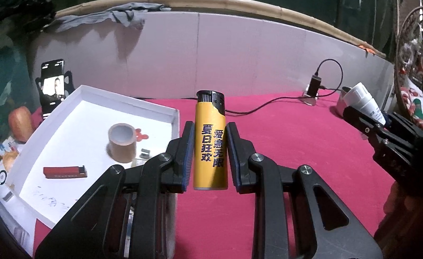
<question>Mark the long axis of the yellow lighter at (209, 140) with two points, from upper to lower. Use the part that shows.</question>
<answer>(209, 90) and (209, 189)</answer>
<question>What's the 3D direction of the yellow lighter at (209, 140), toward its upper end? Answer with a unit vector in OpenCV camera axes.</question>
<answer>x=-0.01, y=-0.94, z=0.34</answer>
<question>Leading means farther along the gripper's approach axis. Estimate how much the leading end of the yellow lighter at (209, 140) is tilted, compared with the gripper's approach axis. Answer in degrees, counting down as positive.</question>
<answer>-40</answer>
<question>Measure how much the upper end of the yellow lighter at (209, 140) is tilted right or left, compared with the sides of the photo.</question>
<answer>0 deg</answer>
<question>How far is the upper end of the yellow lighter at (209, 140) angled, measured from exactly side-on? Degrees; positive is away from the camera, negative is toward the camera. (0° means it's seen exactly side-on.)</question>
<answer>18</answer>
